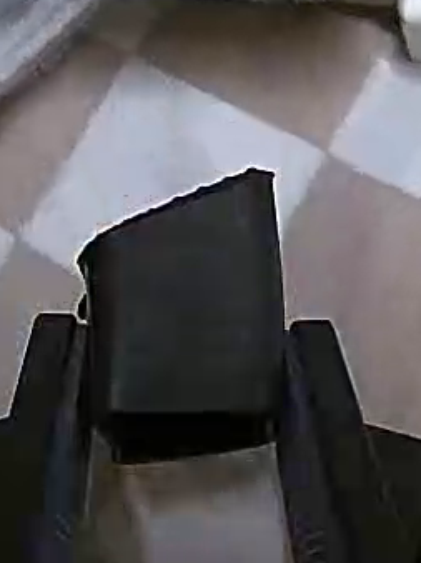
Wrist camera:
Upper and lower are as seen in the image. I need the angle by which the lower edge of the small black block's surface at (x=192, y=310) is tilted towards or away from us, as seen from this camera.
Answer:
Towards by 25 degrees
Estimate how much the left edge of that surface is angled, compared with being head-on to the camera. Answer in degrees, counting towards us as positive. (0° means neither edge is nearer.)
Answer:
1
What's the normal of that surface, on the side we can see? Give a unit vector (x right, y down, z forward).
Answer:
[0.03, -0.45, -0.89]
